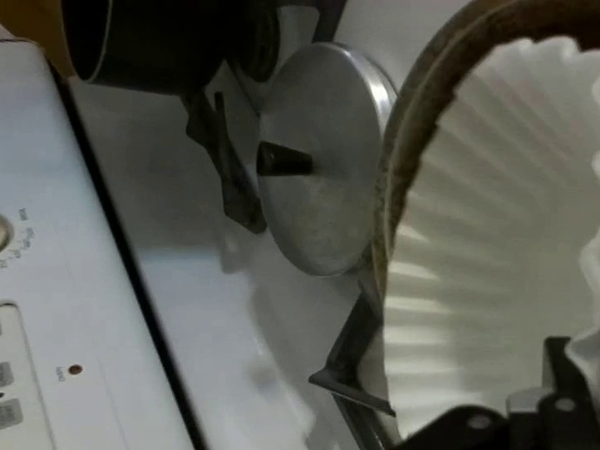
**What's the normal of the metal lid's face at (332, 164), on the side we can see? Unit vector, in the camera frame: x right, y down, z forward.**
x=-0.83, y=0.01, z=-0.56

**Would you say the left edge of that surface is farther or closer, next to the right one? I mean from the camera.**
farther

